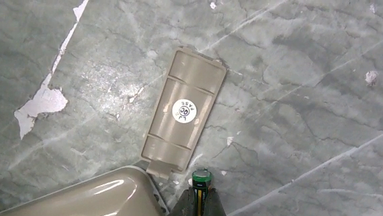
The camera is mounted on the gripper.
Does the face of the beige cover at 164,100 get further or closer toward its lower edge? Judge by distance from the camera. further
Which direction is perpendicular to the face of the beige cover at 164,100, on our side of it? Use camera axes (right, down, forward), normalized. x=-0.08, y=0.24, z=-0.97
